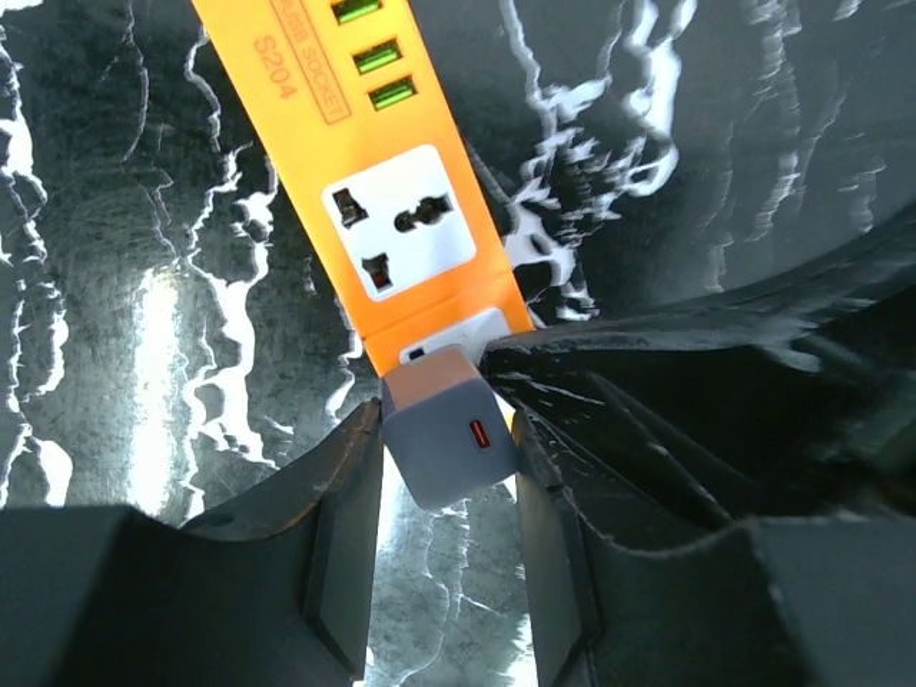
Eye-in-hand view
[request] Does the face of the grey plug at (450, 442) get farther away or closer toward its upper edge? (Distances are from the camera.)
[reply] closer
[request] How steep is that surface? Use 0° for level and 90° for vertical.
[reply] 8 degrees
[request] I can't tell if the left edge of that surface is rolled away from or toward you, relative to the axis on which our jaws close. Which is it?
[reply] toward me
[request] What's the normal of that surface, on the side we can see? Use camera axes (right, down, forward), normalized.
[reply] (0.15, 0.13, -0.98)
